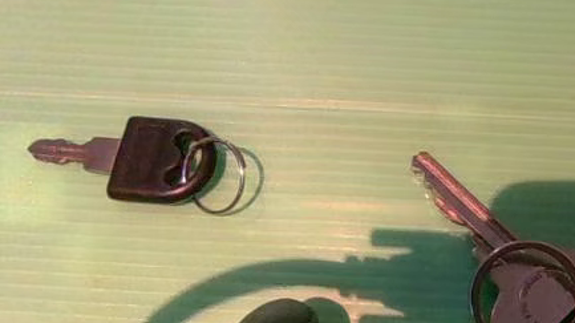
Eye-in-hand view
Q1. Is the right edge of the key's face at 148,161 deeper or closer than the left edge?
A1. Closer.

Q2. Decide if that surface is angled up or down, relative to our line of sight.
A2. Up.

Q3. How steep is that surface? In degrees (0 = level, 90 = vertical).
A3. 4°.

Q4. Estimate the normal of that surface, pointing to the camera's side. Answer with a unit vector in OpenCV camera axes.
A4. x=-0.19, y=-0.44, z=-0.88

